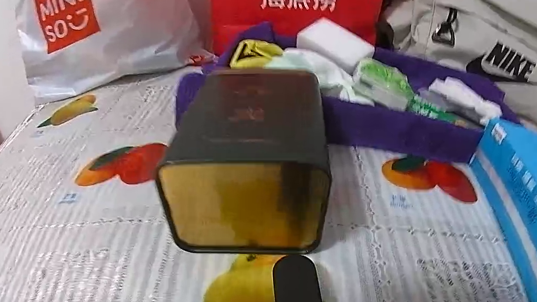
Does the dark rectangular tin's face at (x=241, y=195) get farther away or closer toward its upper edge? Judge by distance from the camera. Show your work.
Normal (right, down, forward): x=-0.06, y=0.54, z=-0.84
Result: Closer.
